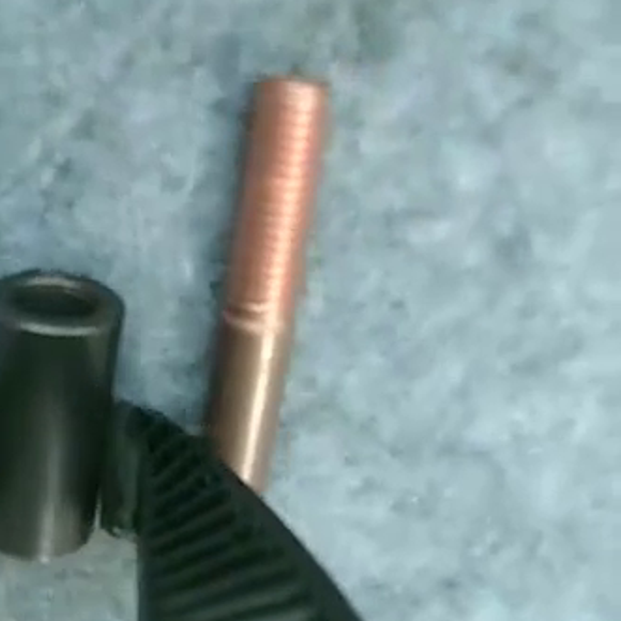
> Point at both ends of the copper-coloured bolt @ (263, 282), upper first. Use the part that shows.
(292, 77) and (235, 486)
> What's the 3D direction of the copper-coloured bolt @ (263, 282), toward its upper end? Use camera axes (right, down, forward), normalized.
x=0.15, y=-0.87, z=-0.46
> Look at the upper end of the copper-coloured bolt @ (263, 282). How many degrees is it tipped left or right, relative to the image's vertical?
Right by 8 degrees.
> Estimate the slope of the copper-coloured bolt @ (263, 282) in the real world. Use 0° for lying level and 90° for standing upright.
3 degrees.
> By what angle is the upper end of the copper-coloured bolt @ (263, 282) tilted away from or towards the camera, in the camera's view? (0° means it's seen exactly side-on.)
Towards the camera by 28 degrees.
